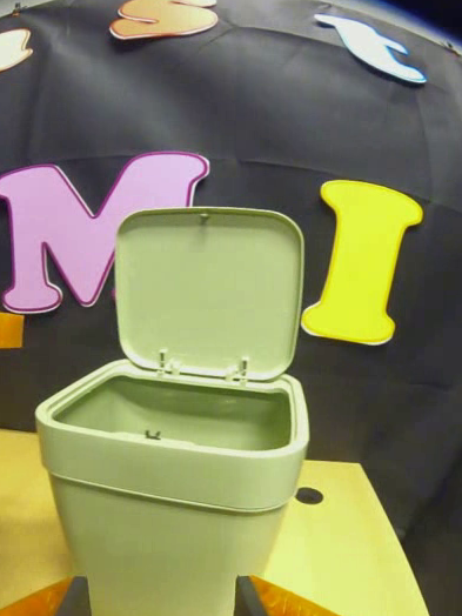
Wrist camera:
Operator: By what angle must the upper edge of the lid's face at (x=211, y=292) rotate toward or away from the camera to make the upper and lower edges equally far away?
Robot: Turn it 6 deg away from the camera
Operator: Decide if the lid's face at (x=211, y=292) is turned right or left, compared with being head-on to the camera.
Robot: Left
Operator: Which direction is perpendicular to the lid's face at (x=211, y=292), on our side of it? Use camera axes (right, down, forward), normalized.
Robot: (-0.18, 0.14, -0.97)
